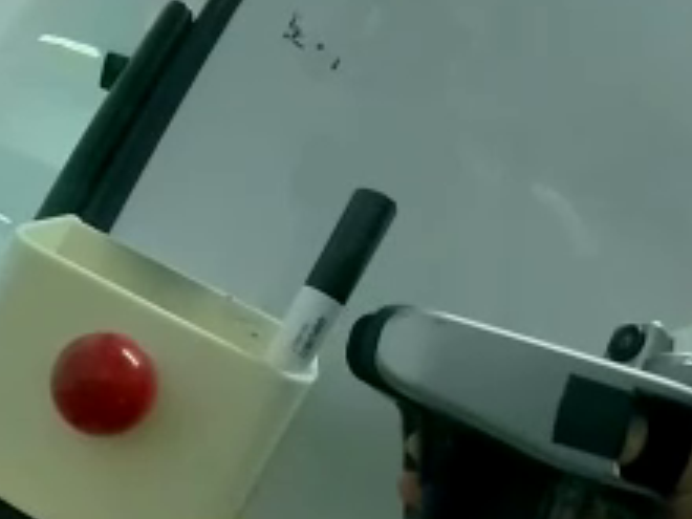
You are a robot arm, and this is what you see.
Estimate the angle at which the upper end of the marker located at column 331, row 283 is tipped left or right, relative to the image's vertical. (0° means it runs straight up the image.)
31 deg right
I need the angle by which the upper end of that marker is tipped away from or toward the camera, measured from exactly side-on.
15 deg away
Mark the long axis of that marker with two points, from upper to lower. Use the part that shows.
column 382, row 195 and column 279, row 368
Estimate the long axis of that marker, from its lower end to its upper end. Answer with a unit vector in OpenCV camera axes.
[0.48, -0.82, 0.31]
